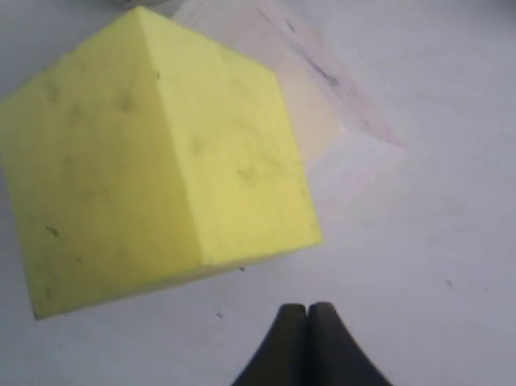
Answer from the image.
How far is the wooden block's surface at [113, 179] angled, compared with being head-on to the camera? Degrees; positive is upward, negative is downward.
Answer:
3
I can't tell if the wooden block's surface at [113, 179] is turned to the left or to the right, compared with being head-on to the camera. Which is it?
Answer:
To the left.
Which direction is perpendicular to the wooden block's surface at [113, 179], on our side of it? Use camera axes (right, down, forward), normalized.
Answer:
[-0.53, -0.01, -0.85]
